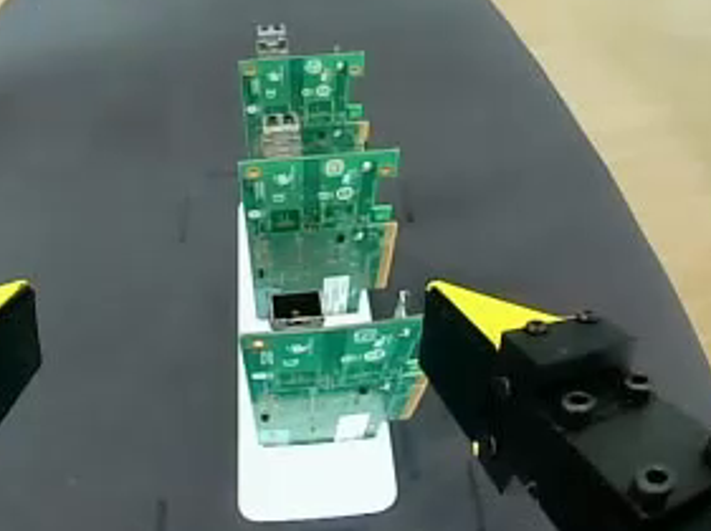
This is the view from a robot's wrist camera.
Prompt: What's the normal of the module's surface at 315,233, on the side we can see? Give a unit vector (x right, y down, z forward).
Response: (0.09, 0.80, -0.60)

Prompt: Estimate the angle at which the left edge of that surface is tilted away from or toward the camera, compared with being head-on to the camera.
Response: 3 degrees toward the camera

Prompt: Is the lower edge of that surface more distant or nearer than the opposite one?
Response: more distant

